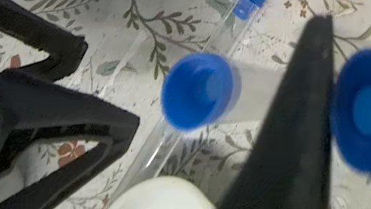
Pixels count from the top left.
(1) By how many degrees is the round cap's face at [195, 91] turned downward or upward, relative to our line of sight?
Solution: Upward by 9°
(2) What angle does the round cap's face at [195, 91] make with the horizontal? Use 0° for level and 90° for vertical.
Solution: 7°
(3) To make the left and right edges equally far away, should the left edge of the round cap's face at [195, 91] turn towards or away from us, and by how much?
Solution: Turn it towards us by 17°
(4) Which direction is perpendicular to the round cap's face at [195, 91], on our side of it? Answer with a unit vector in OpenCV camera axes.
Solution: [-0.31, -0.13, -0.94]
